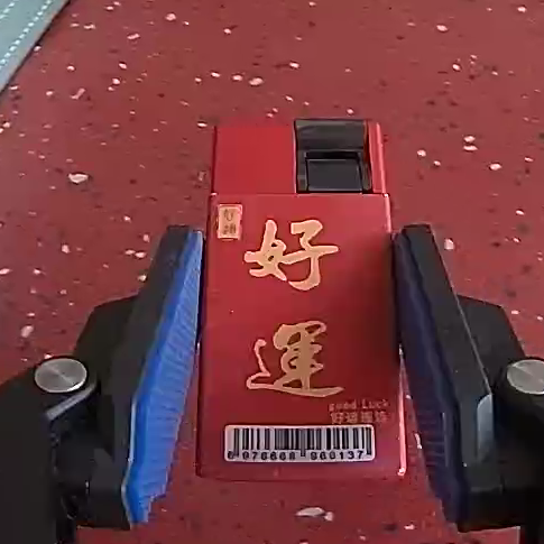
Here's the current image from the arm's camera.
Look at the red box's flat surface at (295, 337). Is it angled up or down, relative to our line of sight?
Up
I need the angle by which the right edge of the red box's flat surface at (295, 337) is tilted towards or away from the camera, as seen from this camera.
0°
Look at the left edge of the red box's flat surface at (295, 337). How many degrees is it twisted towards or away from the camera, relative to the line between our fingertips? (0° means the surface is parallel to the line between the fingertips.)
0°
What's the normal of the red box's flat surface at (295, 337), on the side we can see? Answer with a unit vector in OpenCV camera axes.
x=-0.04, y=-0.34, z=-0.94
